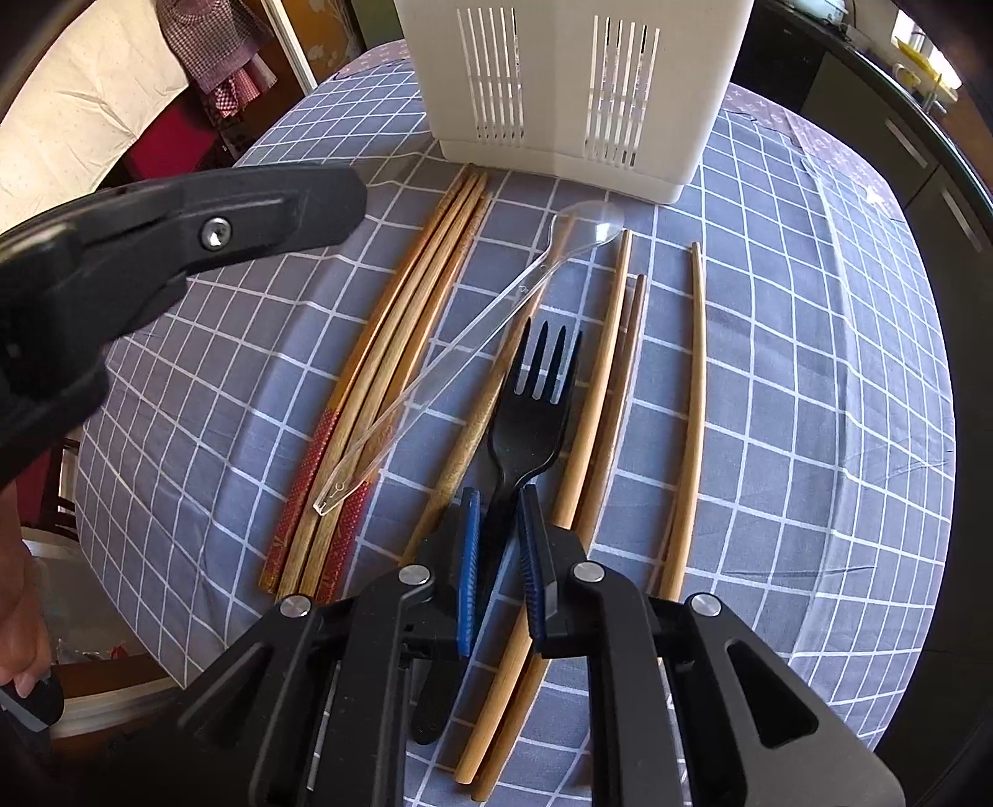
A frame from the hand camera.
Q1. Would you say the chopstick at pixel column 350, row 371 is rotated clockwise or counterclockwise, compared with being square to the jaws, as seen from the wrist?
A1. Clockwise

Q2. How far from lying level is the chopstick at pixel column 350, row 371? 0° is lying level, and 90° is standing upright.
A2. 1 degree

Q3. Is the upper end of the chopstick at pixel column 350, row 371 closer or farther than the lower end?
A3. Farther

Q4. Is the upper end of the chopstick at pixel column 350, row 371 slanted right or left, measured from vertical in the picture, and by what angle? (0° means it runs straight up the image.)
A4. 26 degrees right

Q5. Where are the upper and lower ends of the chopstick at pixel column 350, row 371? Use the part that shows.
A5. column 469, row 166 and column 266, row 591

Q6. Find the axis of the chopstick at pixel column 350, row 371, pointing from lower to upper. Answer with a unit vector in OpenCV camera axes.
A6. x=0.35, y=-0.90, z=0.26

